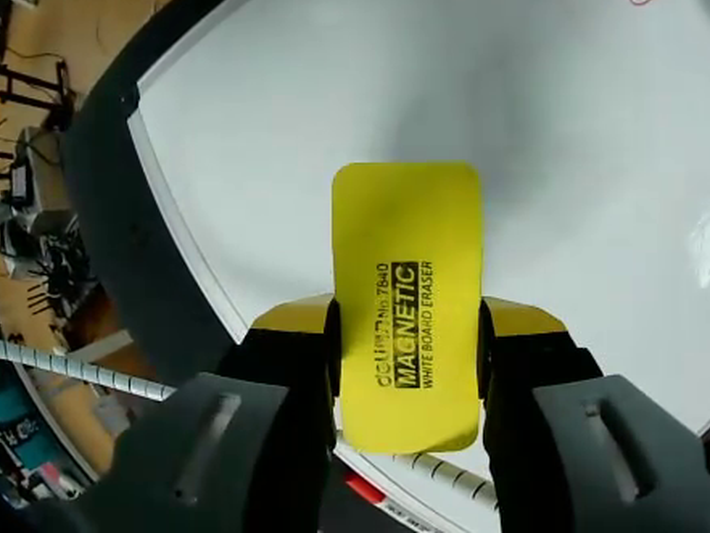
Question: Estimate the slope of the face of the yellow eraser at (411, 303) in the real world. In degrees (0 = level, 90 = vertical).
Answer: 9°

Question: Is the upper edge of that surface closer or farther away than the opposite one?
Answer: closer

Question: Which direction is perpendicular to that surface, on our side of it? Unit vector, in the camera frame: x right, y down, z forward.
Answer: (-0.18, 0.09, -0.98)

